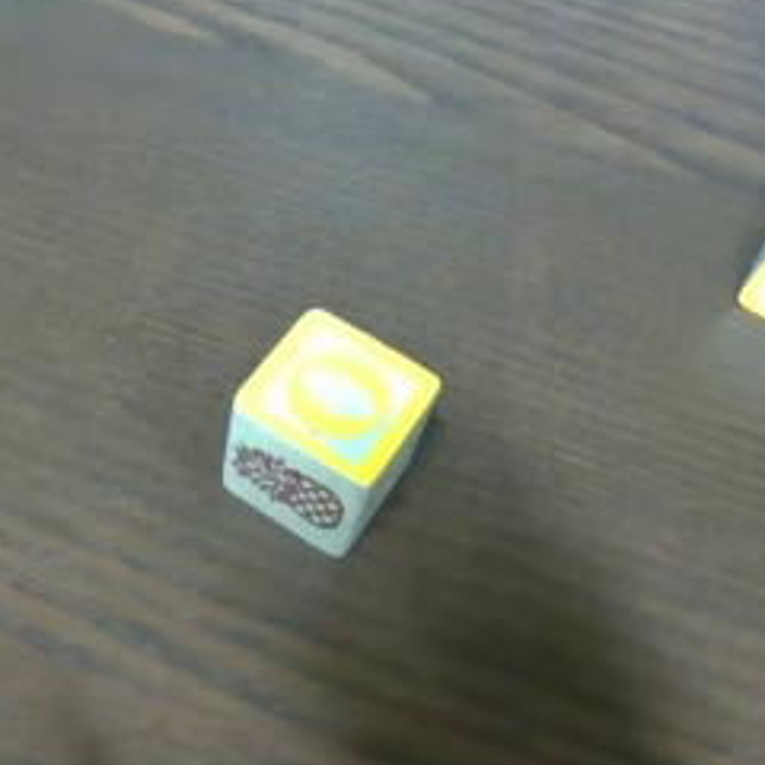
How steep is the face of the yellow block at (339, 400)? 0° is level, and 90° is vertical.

2 degrees

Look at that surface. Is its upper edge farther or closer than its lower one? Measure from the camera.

farther

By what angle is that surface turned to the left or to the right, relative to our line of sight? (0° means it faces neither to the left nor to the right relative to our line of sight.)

right by 11 degrees

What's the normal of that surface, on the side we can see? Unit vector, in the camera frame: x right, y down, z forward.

(0.20, -0.55, -0.81)

